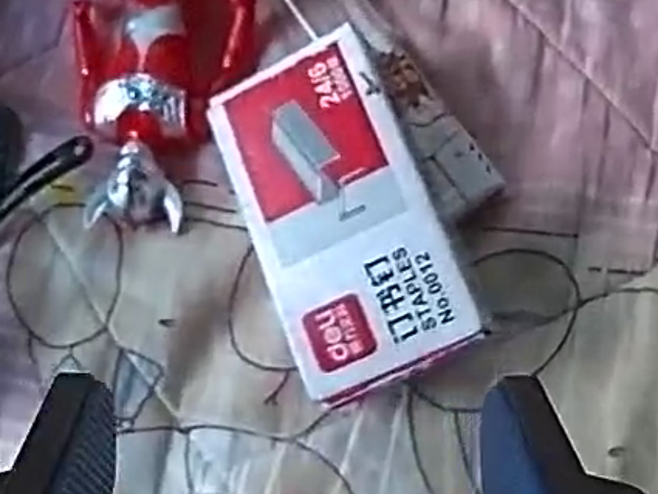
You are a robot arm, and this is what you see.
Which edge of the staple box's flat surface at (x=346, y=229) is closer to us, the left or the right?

right

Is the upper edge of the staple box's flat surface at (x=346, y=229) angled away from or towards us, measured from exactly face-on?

away

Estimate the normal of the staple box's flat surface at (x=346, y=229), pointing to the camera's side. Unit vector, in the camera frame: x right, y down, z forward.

(-0.34, -0.12, -0.93)

